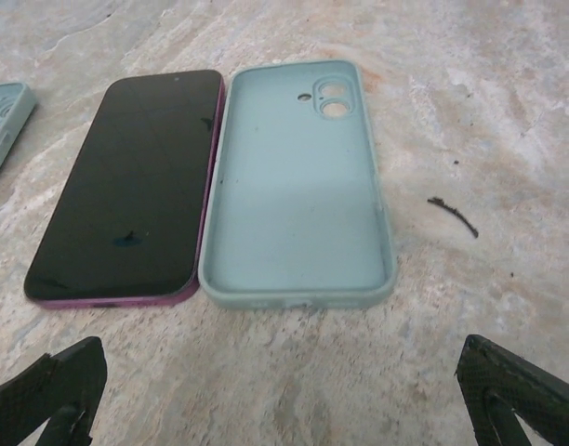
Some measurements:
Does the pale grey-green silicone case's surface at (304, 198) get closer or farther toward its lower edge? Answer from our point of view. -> Closer
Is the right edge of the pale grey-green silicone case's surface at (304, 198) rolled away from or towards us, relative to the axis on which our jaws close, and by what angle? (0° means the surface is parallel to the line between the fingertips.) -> 4° towards
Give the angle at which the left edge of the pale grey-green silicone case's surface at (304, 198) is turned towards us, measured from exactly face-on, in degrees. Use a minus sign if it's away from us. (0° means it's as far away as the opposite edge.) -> -1
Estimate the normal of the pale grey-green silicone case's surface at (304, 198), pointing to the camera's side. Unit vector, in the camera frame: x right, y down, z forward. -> [-0.06, -0.59, -0.81]
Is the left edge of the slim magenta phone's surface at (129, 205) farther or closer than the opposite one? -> Farther
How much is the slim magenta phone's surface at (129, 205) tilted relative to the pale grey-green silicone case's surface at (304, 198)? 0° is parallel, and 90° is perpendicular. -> 1°
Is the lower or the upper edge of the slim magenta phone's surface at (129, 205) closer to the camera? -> Lower
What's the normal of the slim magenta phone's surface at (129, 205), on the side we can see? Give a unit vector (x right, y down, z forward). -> [-0.07, -0.57, -0.82]
